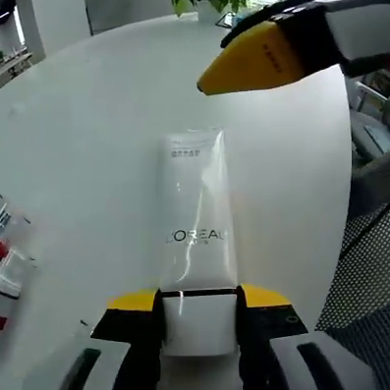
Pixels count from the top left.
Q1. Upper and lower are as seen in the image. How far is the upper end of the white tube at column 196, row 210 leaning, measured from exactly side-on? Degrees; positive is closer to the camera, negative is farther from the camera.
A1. -36

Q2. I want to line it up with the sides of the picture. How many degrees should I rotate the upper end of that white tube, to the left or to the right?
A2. turn it 2° right

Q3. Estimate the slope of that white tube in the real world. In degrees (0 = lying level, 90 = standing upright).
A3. 0°

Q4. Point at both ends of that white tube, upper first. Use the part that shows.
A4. column 193, row 130 and column 200, row 291

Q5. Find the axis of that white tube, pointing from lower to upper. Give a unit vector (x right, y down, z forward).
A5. [-0.03, -0.82, 0.57]

